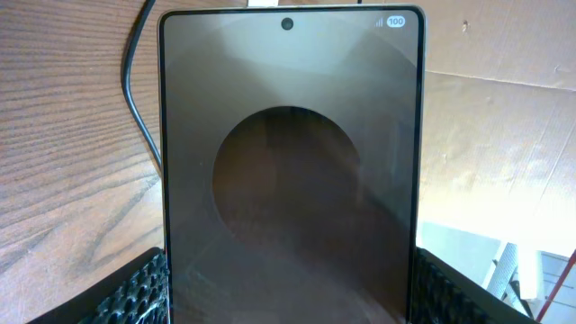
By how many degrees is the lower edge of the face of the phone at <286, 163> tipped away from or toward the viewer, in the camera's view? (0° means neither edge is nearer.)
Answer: away by 8 degrees
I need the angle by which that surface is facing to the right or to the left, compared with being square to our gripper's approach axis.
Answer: left by 3 degrees
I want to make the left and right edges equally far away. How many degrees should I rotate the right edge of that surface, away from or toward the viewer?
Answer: turn it away from the viewer by 3 degrees
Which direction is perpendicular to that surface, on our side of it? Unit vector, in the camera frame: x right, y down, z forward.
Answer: (-0.05, 0.13, -0.99)
